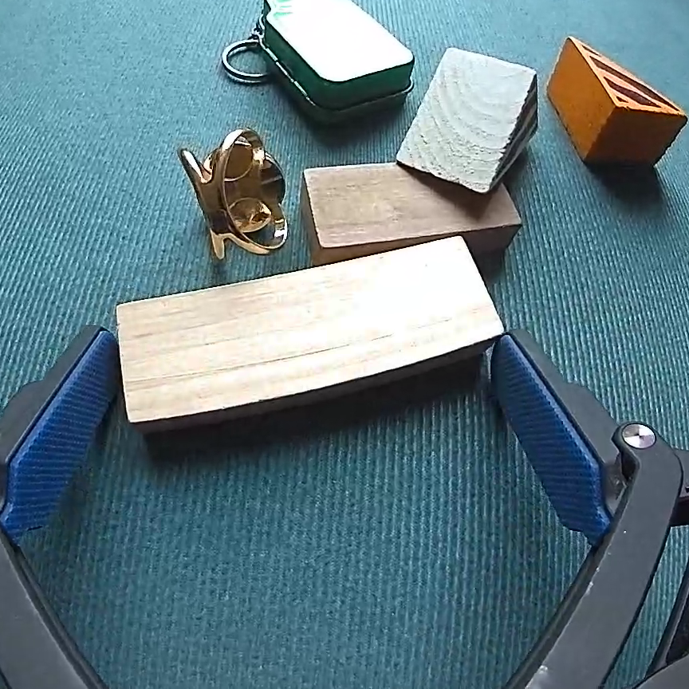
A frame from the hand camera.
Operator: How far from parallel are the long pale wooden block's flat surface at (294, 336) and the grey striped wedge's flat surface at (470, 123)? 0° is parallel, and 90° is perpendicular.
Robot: 32 deg.
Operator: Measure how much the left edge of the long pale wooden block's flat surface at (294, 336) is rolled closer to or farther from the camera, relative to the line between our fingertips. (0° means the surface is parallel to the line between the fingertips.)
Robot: Closer by 2 deg.
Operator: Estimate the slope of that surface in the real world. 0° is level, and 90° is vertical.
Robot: 2 deg.
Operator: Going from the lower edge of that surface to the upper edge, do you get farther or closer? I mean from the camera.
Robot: Farther.
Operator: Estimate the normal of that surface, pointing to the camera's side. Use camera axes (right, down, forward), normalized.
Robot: [0.12, -0.33, -0.94]
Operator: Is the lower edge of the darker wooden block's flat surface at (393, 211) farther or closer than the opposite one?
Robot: Closer.
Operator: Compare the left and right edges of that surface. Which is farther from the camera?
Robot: Right.
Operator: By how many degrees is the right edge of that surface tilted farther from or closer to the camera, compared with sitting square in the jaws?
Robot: Farther by 2 deg.
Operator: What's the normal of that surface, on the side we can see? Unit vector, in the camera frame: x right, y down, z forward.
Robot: [0.12, -0.33, -0.93]
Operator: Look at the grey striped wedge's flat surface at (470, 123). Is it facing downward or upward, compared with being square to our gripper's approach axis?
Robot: Up.
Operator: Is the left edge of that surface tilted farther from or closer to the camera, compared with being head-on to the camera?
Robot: Farther.
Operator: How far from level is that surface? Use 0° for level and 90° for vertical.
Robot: 32 deg.
